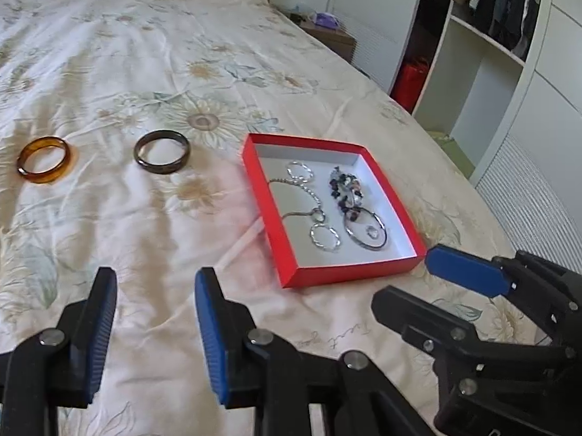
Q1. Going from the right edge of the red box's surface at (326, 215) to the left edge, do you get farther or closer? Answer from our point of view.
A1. Closer.

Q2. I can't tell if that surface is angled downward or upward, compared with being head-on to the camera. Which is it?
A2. Up.

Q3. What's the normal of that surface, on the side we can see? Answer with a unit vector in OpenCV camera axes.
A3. x=0.36, y=-0.62, z=-0.69

